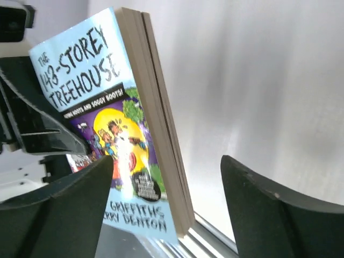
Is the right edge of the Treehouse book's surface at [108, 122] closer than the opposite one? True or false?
True.
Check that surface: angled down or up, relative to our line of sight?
Down.
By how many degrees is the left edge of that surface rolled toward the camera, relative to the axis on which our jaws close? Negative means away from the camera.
-31
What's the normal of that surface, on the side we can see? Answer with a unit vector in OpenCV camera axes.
(-0.50, 0.37, -0.78)
